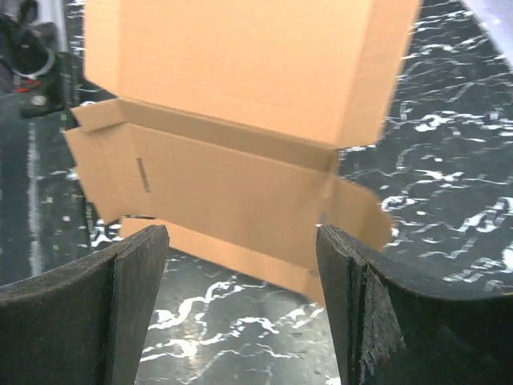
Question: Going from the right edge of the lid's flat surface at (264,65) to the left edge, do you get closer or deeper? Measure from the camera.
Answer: deeper

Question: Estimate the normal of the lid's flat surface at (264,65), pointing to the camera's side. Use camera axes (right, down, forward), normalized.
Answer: [-0.37, 0.26, -0.89]

